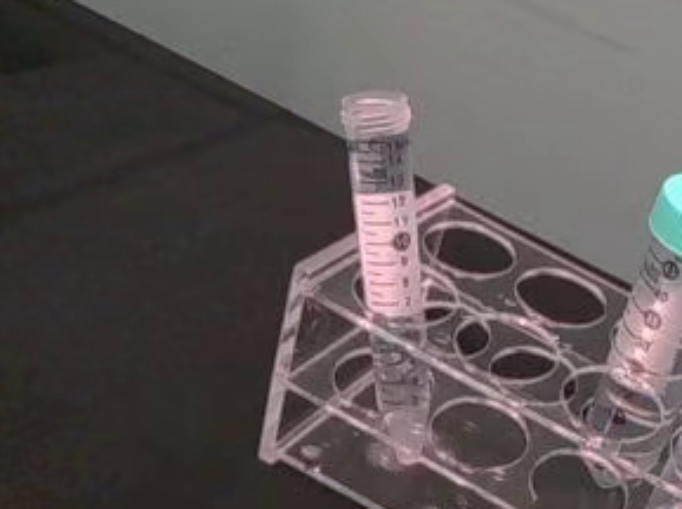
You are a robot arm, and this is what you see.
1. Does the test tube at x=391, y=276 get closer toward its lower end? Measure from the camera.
no
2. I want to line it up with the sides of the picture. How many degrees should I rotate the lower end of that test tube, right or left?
turn it 5° left
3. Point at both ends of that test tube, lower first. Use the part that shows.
x=407, y=463 and x=376, y=92
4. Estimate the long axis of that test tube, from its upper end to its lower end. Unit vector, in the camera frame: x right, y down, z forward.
(0.10, 0.93, 0.36)
